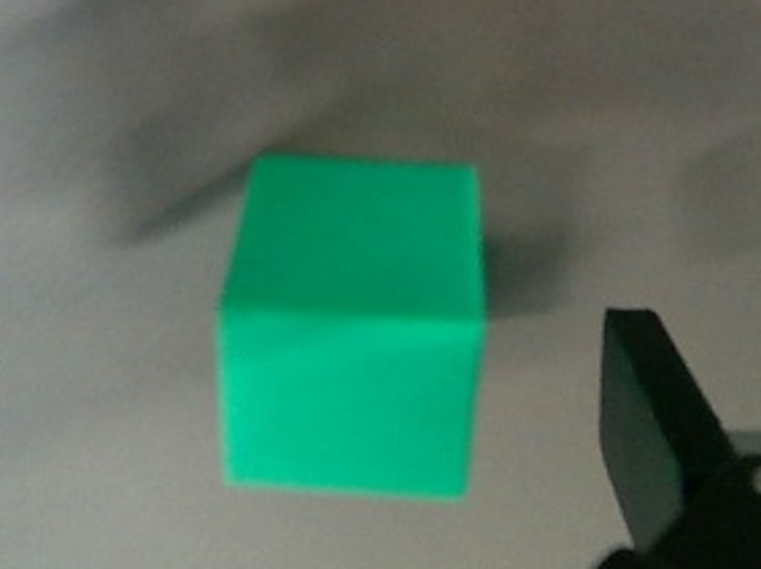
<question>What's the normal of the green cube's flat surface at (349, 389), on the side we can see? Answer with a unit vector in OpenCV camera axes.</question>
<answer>x=-0.07, y=0.62, z=-0.78</answer>
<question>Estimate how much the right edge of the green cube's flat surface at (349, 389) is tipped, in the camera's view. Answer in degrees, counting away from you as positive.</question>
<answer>-8</answer>
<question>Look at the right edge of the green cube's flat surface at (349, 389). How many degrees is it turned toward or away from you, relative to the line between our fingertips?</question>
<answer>5 degrees toward me</answer>
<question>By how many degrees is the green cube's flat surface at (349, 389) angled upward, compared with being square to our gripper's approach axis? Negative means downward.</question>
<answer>-17</answer>
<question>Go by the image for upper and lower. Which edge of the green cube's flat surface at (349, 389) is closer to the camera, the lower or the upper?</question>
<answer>the upper edge</answer>
